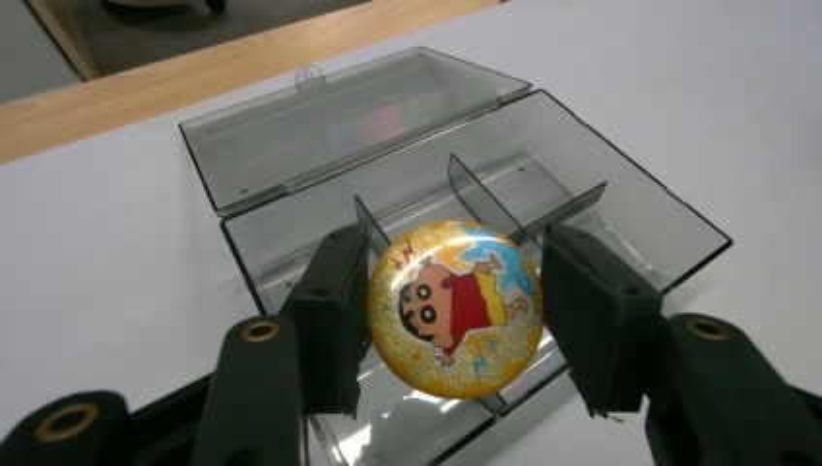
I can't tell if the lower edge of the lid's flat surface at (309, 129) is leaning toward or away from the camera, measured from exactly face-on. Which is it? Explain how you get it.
Normal (right, down, forward): [0.05, -0.58, -0.82]
Result: Toward.
